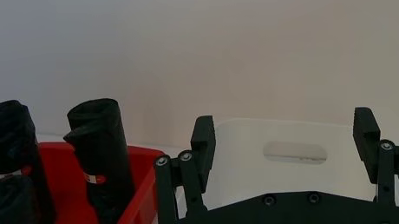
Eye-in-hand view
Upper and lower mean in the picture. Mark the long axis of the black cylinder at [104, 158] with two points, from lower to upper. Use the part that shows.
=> [116, 222] and [93, 100]
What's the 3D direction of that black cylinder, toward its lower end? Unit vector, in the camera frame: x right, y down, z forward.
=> [0.10, 0.85, 0.52]
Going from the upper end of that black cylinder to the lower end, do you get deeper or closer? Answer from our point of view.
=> deeper
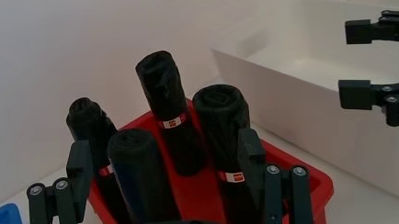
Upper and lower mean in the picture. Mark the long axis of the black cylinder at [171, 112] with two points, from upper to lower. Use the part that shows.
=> [150, 54] and [194, 173]
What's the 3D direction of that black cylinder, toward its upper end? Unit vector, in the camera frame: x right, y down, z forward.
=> [-0.25, -0.77, -0.58]
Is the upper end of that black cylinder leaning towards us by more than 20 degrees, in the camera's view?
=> yes
